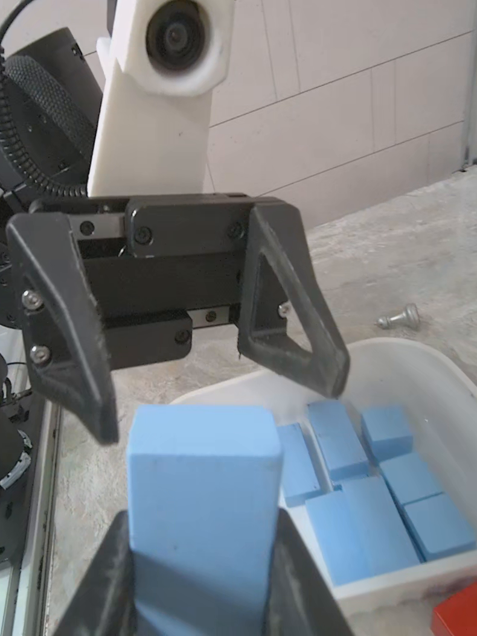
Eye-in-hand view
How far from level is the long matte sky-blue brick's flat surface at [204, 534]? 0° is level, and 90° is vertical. 73 degrees
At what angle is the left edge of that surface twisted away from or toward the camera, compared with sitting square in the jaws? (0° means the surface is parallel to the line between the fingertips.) 0 degrees
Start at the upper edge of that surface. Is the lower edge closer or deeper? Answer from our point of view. Deeper
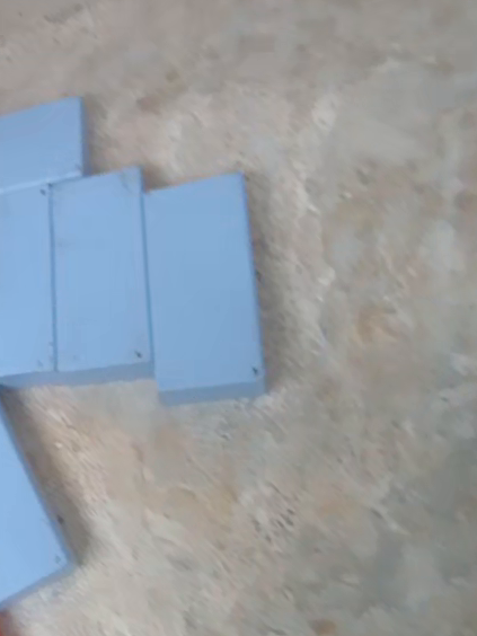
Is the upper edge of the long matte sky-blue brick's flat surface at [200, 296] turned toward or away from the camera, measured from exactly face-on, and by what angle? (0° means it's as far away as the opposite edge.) 23 degrees away from the camera
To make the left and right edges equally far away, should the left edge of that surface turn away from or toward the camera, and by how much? Turn it 6 degrees toward the camera
